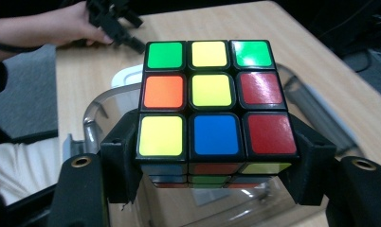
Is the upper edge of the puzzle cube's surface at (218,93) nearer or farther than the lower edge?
Farther
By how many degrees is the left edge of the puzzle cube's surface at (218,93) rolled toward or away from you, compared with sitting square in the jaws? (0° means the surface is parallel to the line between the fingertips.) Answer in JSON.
{"direction": "away", "degrees": 1}
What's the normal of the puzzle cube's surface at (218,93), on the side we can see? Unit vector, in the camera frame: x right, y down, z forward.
[0.00, -0.44, -0.90]
